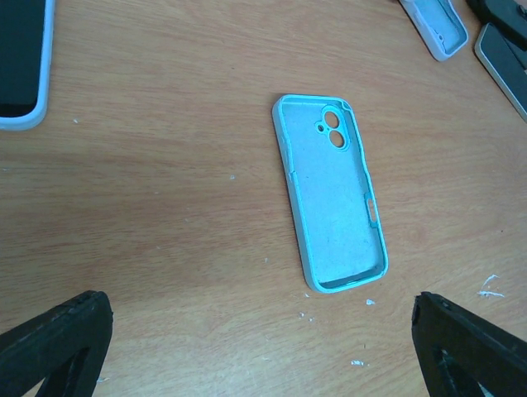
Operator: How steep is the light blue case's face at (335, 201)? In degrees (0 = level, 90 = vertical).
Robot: 1 degree.
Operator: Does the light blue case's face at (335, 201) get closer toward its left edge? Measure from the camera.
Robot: Yes.
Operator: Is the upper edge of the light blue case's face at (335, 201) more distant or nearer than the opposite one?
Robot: More distant.
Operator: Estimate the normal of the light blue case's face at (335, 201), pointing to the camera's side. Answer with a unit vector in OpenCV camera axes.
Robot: [0.46, -0.21, -0.86]
